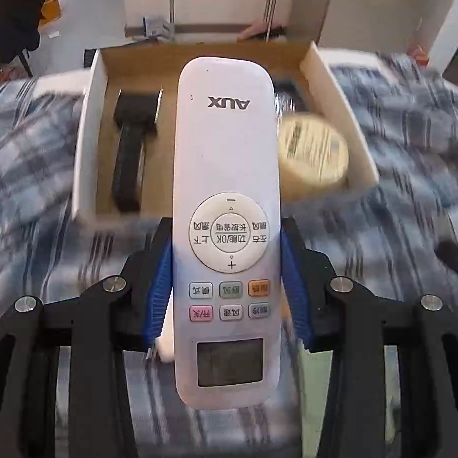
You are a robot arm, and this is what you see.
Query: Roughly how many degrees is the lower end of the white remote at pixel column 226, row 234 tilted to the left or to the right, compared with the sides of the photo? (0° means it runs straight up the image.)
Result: 0 deg
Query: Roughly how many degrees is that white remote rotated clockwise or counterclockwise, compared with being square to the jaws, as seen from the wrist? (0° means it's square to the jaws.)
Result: counterclockwise by 1 deg
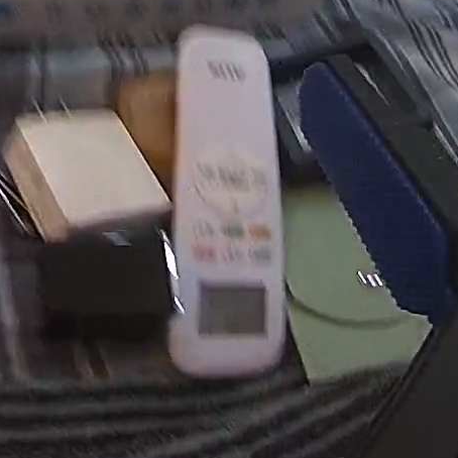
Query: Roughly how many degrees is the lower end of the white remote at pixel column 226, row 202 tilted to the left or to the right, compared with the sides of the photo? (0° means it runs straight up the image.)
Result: to the right by 2 deg
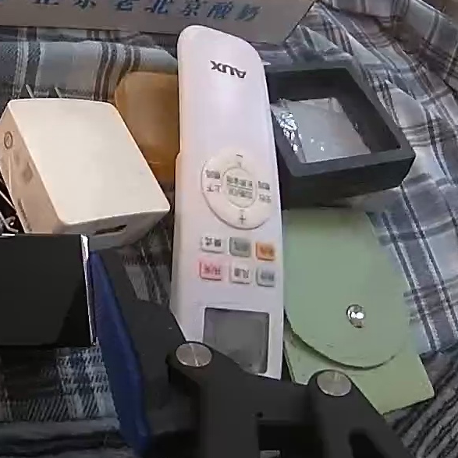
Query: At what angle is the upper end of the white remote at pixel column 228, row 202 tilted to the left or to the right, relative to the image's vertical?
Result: to the left by 2 deg
